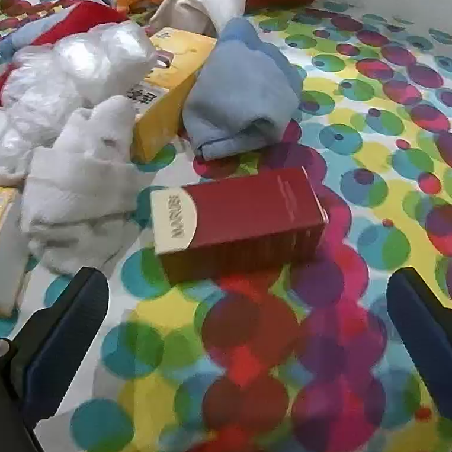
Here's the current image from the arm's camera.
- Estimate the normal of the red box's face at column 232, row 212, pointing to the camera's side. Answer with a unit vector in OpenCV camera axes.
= x=-0.05, y=-0.51, z=-0.86
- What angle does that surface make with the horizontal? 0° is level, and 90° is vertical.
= 2°
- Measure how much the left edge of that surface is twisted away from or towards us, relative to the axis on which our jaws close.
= 0°
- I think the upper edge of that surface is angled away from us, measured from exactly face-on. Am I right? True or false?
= true
